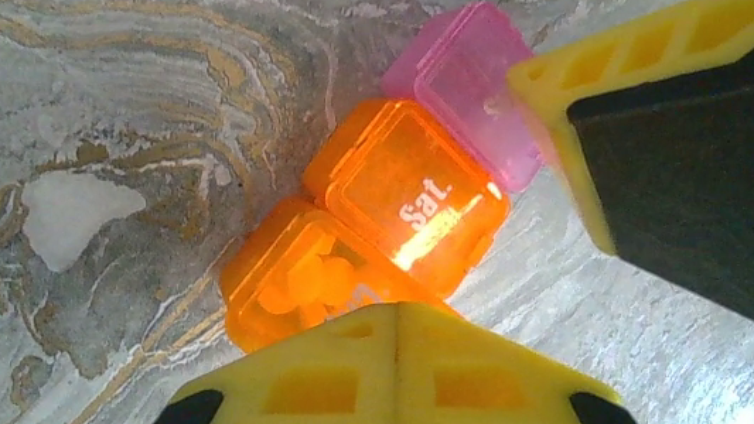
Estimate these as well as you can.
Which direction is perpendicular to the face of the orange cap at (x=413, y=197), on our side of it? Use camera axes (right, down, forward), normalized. [0.34, 0.16, -0.93]
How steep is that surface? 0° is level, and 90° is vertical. 5 deg
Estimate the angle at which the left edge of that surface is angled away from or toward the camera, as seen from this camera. 24 deg toward
